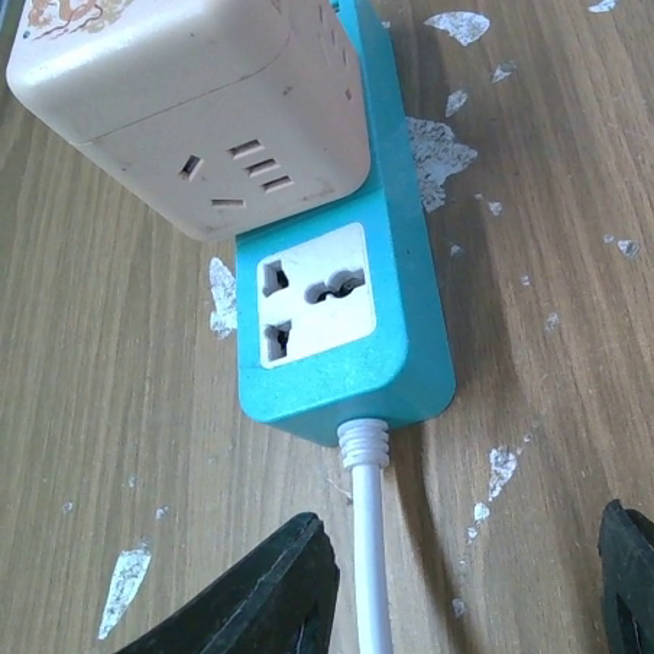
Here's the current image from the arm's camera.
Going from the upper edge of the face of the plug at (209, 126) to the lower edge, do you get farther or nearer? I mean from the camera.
farther
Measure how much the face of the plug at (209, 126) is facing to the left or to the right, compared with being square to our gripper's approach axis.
12 degrees to the right
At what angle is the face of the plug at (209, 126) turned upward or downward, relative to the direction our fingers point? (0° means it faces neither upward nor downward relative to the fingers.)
37 degrees downward
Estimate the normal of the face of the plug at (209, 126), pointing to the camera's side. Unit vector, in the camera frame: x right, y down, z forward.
x=0.06, y=0.86, z=-0.50
